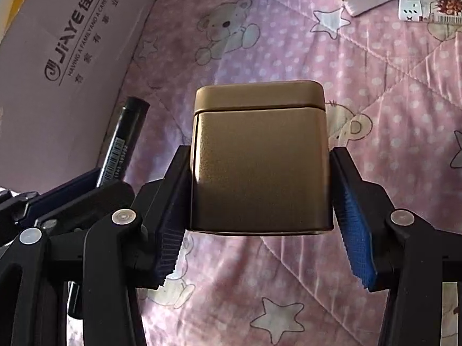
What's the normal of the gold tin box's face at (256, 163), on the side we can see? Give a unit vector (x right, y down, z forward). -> (-0.24, -0.14, -0.96)
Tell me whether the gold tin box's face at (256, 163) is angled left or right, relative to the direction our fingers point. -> left
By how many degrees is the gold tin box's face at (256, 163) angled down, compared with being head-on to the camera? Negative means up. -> -9
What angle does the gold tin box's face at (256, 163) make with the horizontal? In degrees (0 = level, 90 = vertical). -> 19 degrees
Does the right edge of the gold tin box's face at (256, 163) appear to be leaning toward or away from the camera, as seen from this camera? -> toward the camera
